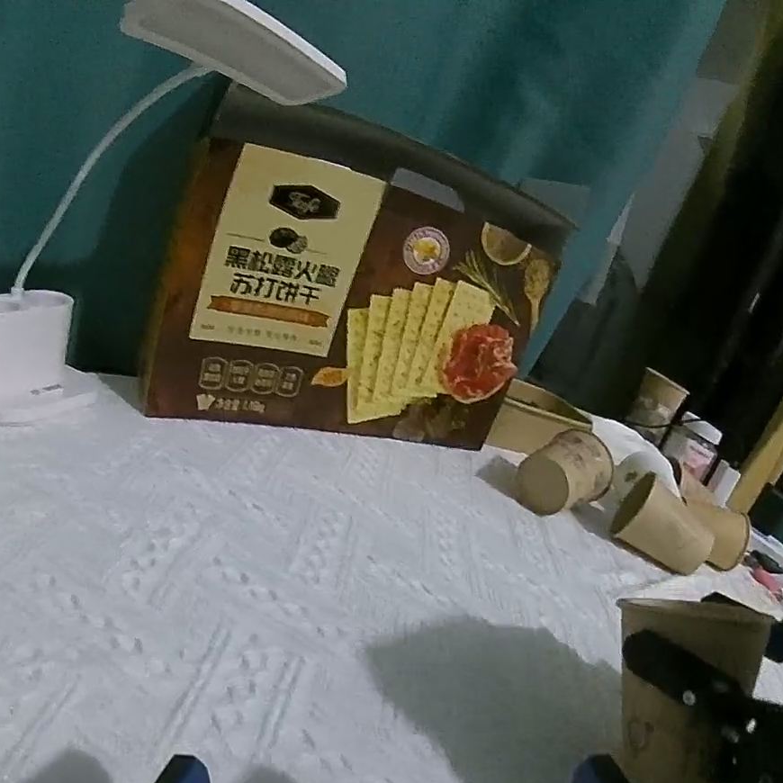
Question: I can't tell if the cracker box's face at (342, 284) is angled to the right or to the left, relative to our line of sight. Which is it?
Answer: to the right

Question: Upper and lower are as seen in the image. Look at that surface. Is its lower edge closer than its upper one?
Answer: no

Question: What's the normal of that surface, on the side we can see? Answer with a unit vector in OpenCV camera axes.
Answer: [0.44, 0.37, -0.82]

